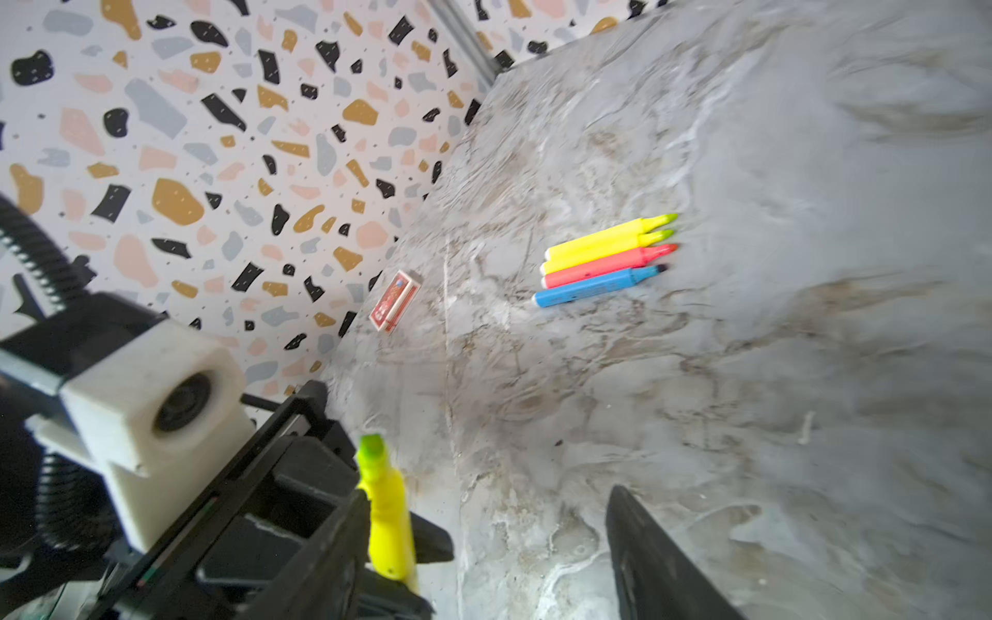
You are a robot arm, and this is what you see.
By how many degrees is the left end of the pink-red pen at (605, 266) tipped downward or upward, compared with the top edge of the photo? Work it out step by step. Ends: left (541, 283); right (677, 246)
Result: 15° downward
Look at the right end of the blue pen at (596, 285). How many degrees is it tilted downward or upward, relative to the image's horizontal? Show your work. Ends: right (666, 268); left (534, 301)
Result: 14° upward
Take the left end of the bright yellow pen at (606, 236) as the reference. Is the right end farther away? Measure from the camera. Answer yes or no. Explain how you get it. Ends: right (677, 214); left (544, 254)
Axis, left to right (right, down, forward): x=0.78, y=-0.15, z=-0.60
Result: no
